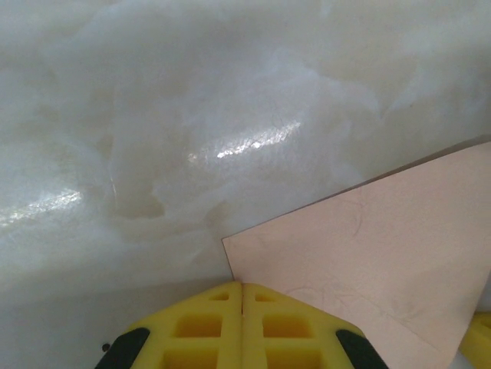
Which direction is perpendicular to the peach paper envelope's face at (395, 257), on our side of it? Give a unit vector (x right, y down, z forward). [0.31, 0.11, -0.94]
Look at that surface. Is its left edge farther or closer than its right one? closer
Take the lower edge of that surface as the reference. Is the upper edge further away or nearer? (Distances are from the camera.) nearer
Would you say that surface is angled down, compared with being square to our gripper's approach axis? no
